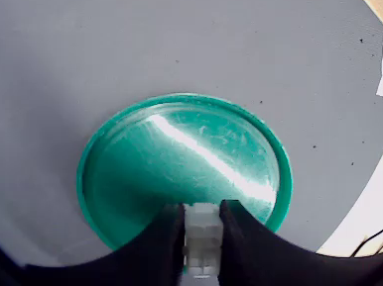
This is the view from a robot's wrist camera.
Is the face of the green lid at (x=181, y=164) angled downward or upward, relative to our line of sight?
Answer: down
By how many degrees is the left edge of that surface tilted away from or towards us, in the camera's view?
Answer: 5 degrees towards
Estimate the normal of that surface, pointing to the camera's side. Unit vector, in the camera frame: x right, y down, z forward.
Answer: [0.13, 0.10, -0.99]
